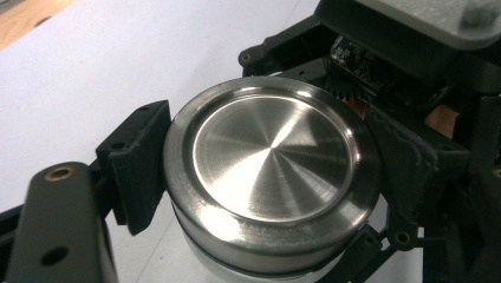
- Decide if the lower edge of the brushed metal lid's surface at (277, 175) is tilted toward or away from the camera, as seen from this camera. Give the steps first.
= Normal (right, down, forward): x=0.02, y=-0.55, z=-0.83
Result: toward the camera
